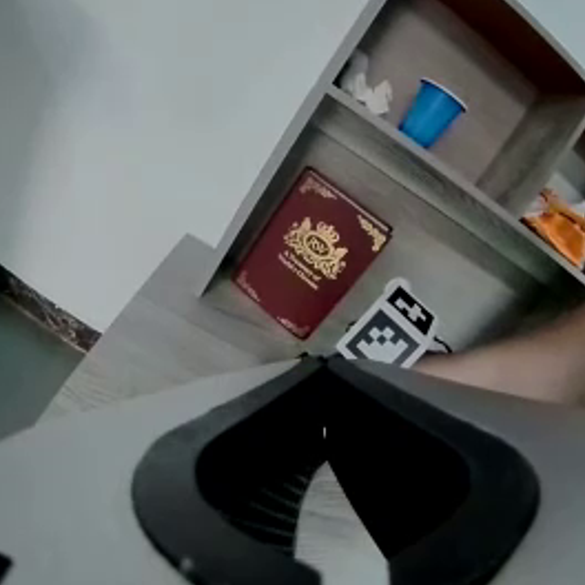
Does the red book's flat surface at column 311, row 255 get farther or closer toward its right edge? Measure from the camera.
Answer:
closer
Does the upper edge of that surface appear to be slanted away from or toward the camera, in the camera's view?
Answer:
toward
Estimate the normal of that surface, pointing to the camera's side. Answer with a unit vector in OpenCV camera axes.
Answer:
x=-0.38, y=0.35, z=-0.85
